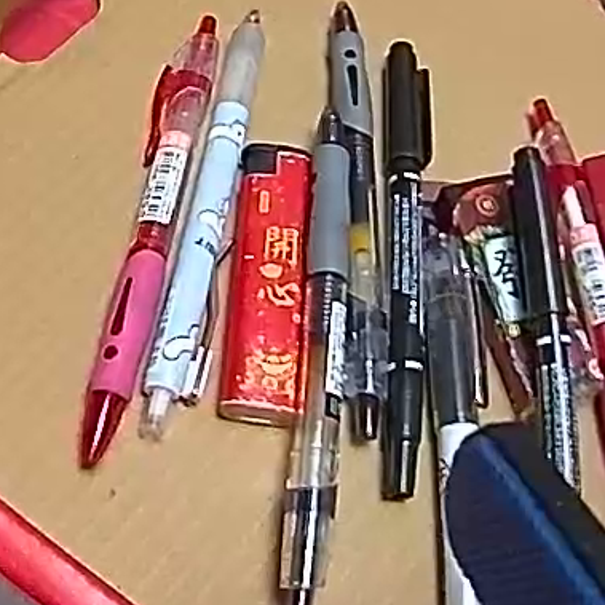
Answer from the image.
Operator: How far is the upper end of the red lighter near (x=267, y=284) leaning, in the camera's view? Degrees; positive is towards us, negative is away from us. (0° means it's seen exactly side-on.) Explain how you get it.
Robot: Ends: upper (x=276, y=143); lower (x=256, y=424)
Axis, lower to upper (right, down, forward): (0.04, -0.88, 0.47)
Result: -30
